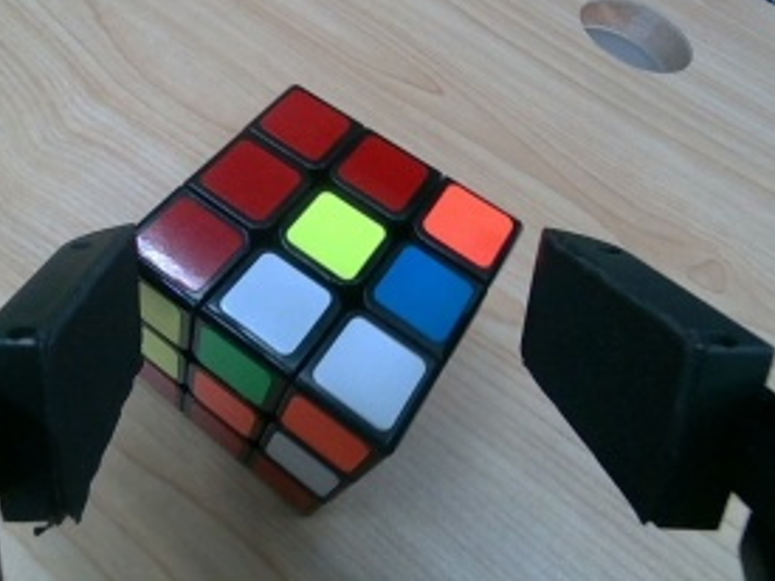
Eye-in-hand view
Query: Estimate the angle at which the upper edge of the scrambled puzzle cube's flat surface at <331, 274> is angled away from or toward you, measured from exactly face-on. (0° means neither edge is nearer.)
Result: away by 29°
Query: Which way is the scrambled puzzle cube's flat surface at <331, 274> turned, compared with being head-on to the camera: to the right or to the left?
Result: right
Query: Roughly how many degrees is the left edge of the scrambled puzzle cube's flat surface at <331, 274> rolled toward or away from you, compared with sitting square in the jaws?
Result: toward by 5°
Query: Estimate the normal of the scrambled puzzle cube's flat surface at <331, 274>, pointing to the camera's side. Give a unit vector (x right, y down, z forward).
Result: [0.25, -0.45, -0.86]
